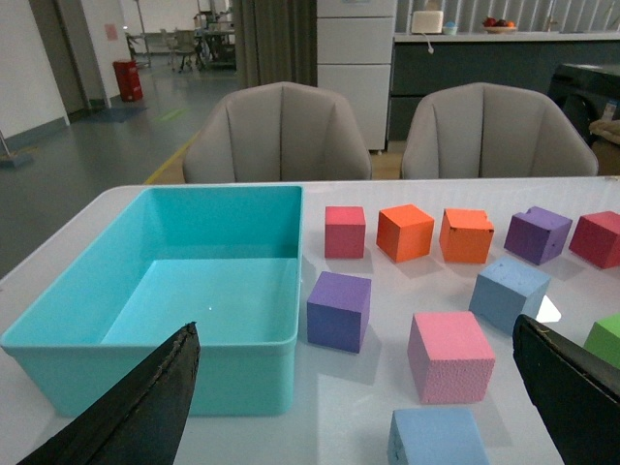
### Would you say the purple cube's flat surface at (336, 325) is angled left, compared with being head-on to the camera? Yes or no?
Yes.

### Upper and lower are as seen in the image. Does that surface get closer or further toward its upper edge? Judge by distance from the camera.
Closer.

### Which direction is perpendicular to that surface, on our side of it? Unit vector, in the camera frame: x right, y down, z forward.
(-0.27, 0.51, -0.82)

